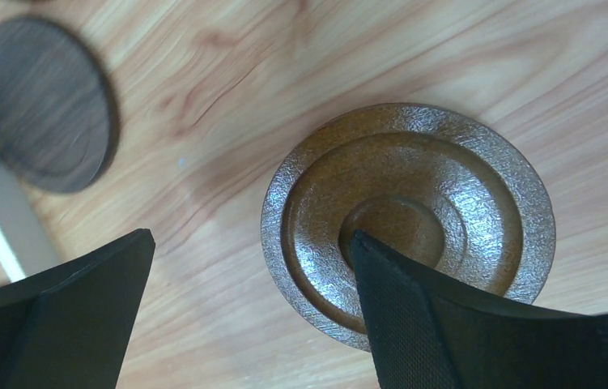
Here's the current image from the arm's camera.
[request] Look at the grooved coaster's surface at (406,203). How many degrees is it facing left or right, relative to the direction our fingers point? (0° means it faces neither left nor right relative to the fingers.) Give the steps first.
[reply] Normal (right, down, forward): [-0.20, 0.28, -0.94]
Fingers: [-0.07, -0.77, 0.64]
Result: Left by 21 deg.
